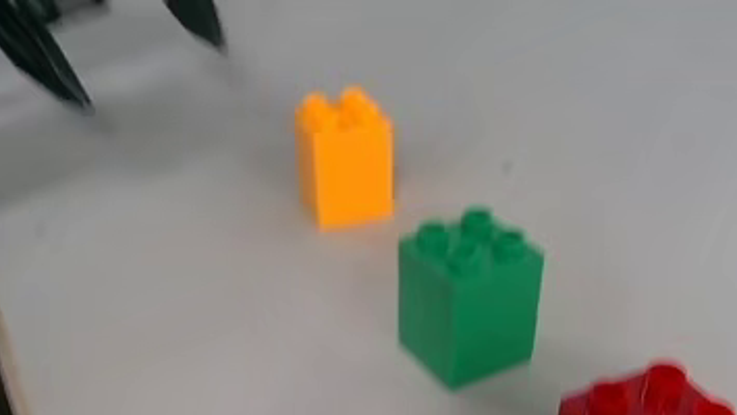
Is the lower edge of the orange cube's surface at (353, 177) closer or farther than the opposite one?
Farther.
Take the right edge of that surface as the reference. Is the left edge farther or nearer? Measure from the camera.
Nearer.
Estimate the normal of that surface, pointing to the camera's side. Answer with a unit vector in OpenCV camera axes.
x=0.38, y=0.38, z=-0.84
